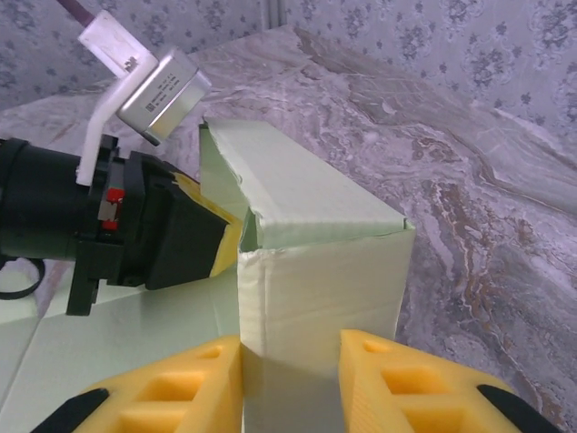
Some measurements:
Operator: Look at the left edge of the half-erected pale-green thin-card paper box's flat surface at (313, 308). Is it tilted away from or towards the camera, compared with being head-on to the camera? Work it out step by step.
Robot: Normal (right, down, forward): x=0.33, y=0.30, z=-0.89
Result: Towards the camera.
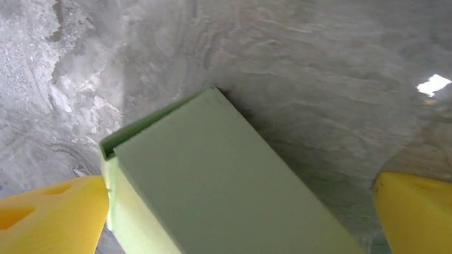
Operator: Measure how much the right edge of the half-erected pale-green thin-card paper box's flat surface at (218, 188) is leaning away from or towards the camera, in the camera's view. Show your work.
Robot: Normal (right, down, forward): x=0.22, y=-0.43, z=-0.87
Result: 12 degrees away from the camera.
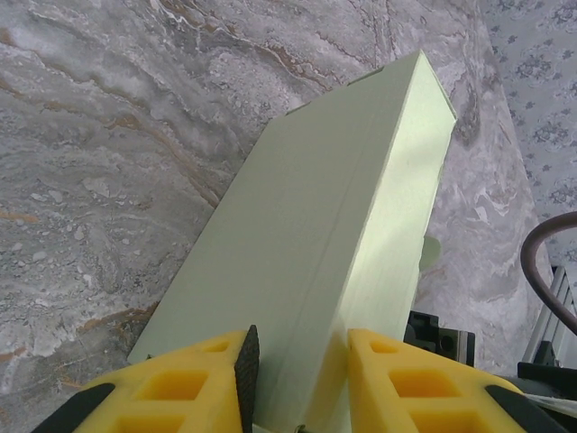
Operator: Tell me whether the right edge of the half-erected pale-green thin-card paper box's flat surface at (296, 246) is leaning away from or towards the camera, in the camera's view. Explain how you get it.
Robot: Normal (right, down, forward): x=-0.63, y=-0.58, z=-0.52
Result: Towards the camera.
